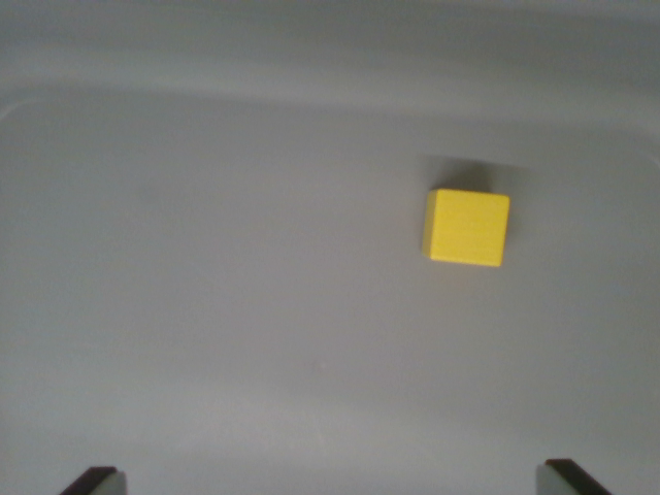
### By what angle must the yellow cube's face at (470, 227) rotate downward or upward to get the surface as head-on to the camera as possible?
Turn it upward by 3°

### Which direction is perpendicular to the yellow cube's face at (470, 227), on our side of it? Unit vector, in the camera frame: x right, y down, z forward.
x=-0.02, y=0.08, z=-1.00

